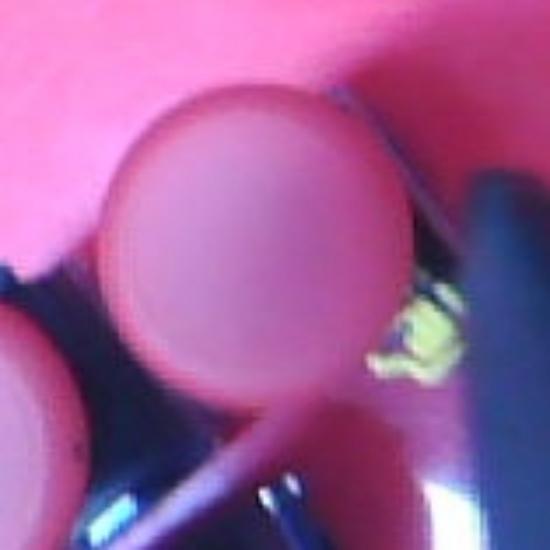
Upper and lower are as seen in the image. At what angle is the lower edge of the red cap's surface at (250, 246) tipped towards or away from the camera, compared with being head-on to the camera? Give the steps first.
Normal (right, down, forward): x=-0.15, y=0.04, z=-0.99
Result: 1 deg away from the camera
